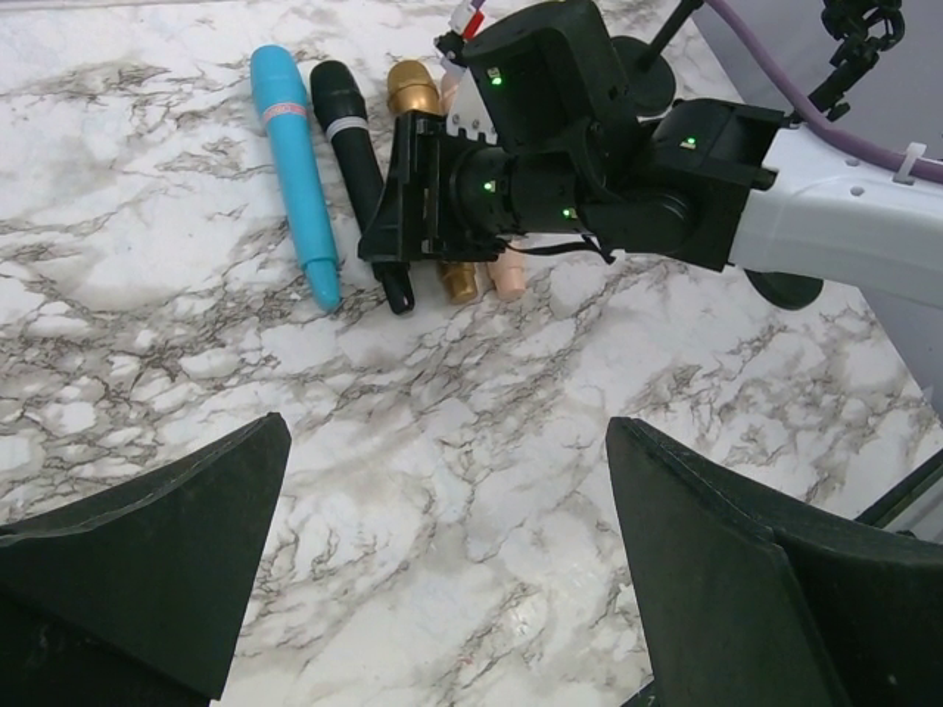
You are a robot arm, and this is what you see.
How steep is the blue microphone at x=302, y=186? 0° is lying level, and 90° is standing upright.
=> 4°.
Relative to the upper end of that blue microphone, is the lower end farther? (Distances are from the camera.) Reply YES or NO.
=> NO
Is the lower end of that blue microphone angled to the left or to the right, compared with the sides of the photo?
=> To the right.
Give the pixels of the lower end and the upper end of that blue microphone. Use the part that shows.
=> x=330, y=310 and x=270, y=45
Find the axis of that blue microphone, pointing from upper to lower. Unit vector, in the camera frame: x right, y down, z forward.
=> [0.26, 0.95, -0.19]
